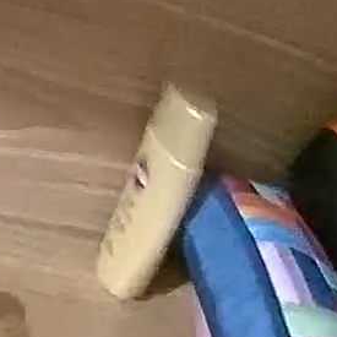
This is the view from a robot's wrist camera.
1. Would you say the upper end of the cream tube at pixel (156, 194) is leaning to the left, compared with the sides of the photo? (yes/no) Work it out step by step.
Ends: upper (191, 90); lower (114, 295)
Result: No
